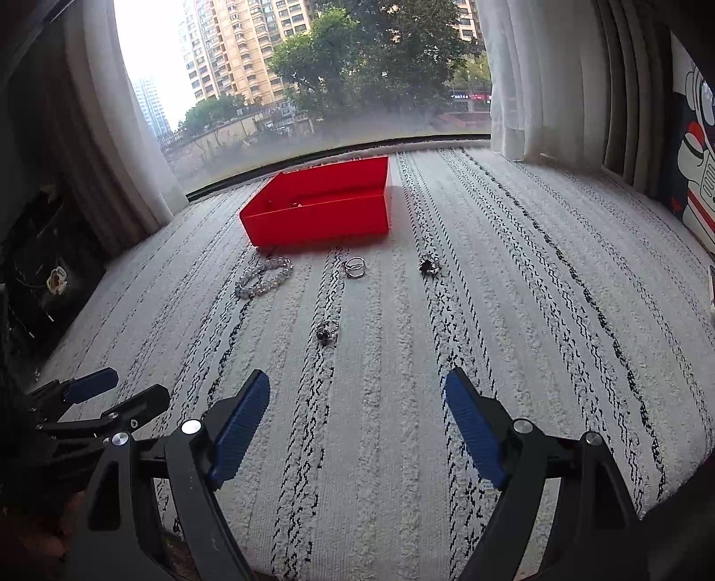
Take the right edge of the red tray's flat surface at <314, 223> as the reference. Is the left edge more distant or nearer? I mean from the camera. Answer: More distant.
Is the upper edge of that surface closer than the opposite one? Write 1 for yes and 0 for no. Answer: 1
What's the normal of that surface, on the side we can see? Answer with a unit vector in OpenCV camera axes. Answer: [-0.12, 0.70, -0.70]
